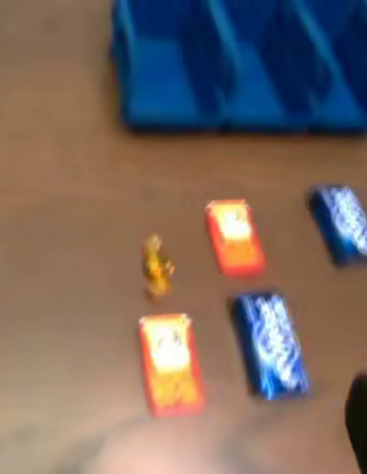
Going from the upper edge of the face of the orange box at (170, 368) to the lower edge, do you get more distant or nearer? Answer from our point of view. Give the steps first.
Normal (right, down, forward): [0.26, -0.50, -0.83]
Result: nearer
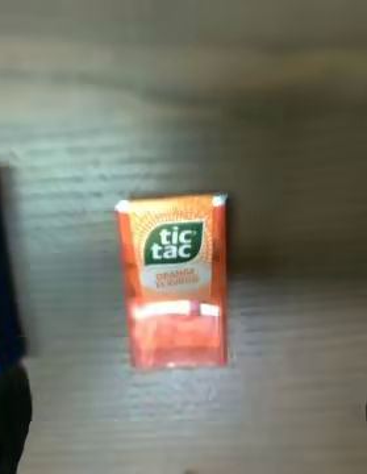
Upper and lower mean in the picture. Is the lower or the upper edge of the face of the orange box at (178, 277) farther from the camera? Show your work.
Normal (right, down, forward): [0.05, 0.21, -0.98]
Result: lower
